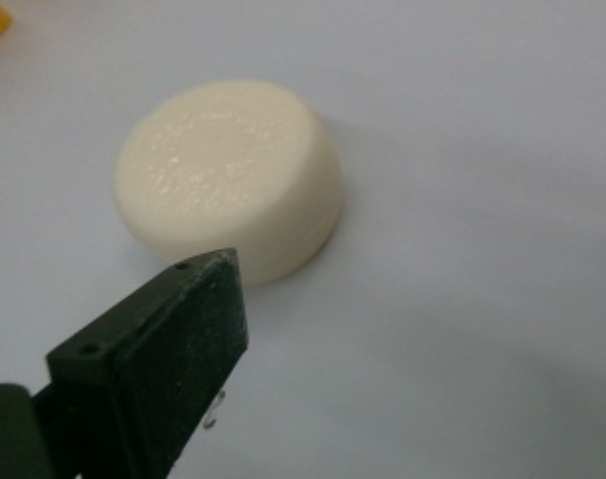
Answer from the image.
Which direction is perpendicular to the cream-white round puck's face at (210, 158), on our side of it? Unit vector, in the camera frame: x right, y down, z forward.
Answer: x=-0.28, y=-0.45, z=-0.85
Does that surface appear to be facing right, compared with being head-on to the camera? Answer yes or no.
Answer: No.
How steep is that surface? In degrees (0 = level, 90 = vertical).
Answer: 1°.
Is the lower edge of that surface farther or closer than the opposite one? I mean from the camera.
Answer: Closer.
